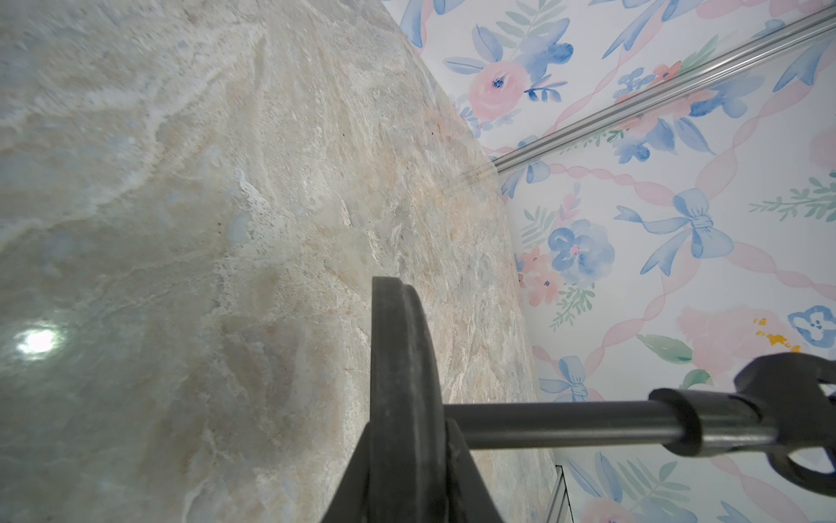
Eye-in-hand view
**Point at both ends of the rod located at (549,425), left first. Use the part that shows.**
(445,428) and (682,422)

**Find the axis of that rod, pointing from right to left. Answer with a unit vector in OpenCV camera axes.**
[-1.00, -0.02, -0.09]

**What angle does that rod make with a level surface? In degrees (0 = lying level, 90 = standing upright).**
52 degrees

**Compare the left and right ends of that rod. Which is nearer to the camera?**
the left end

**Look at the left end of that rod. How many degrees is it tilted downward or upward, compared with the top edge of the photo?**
downward by 1 degree

